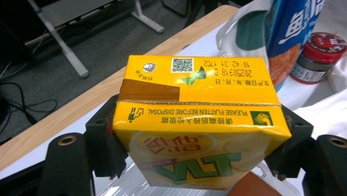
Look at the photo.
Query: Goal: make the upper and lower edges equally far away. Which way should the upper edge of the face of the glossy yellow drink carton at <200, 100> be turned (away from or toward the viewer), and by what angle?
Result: turn it 32 degrees toward the viewer
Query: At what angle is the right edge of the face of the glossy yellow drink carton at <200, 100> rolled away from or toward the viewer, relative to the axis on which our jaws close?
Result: 2 degrees toward the viewer
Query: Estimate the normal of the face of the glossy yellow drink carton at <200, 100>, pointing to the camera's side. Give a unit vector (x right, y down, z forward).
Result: [-0.03, -0.54, -0.84]
